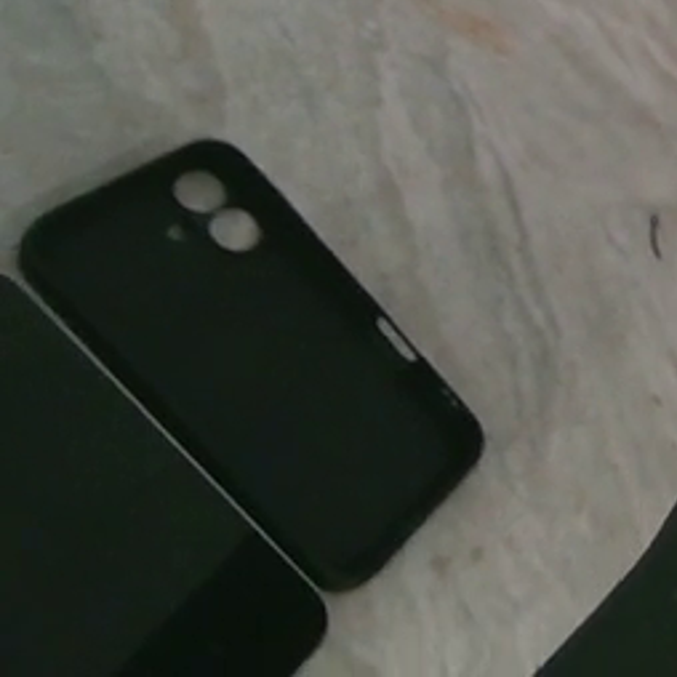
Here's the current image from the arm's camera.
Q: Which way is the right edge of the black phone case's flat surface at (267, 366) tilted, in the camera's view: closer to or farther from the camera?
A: Farther from the camera.
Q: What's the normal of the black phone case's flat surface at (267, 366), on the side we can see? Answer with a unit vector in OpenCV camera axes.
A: [0.43, -0.43, -0.79]
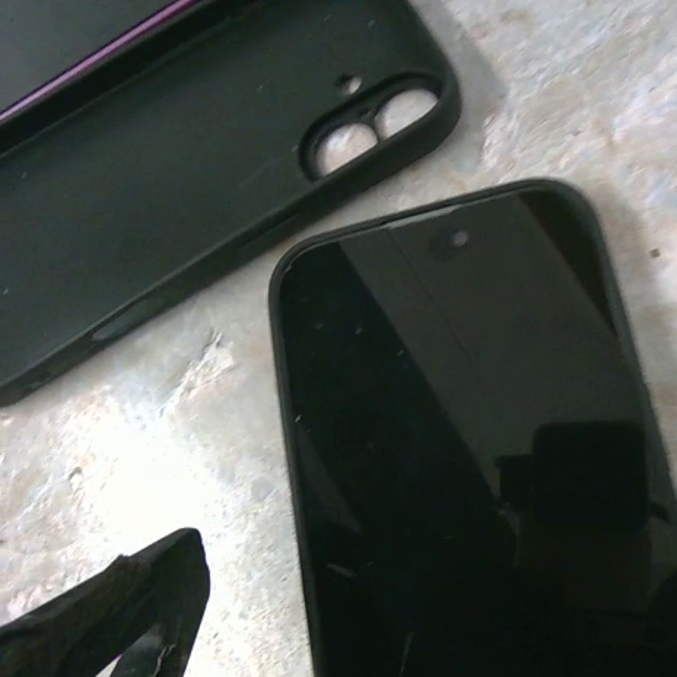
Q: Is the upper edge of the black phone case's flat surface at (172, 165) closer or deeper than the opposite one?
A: Deeper.
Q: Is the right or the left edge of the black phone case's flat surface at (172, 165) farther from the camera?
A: The left edge.
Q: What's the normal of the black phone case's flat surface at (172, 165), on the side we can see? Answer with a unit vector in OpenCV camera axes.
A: [-0.36, -0.25, -0.90]
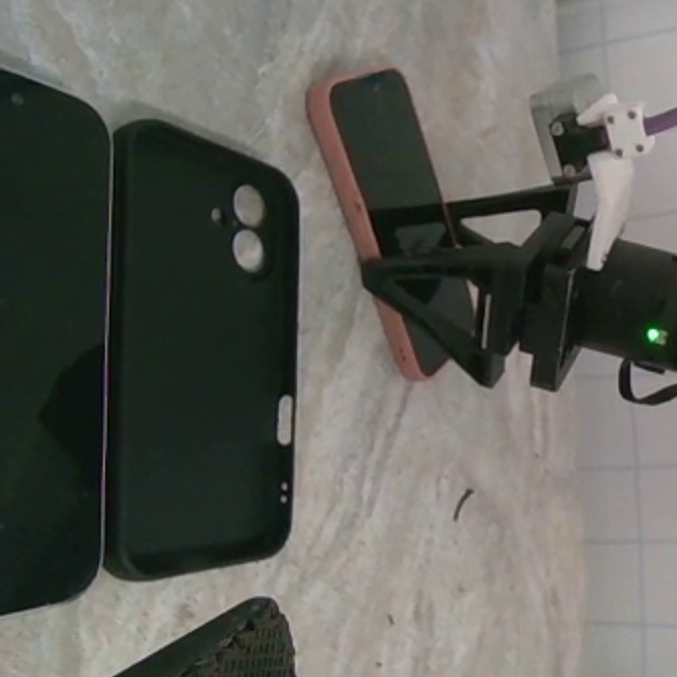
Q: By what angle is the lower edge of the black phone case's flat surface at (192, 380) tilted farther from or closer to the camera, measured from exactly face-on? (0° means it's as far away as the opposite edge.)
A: Closer to the camera by 5°.
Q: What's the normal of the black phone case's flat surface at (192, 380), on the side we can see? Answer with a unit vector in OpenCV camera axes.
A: [0.81, -0.09, -0.58]
